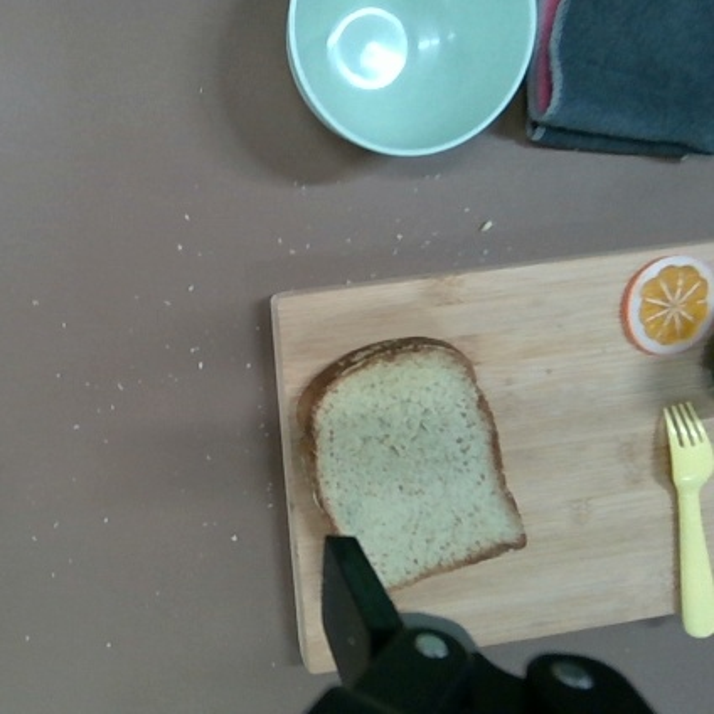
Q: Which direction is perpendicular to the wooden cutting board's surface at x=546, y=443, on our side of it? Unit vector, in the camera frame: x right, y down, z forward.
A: (0.32, 0.23, -0.92)
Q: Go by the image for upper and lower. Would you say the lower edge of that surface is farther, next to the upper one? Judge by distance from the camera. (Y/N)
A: Y
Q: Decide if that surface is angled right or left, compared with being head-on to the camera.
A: Right
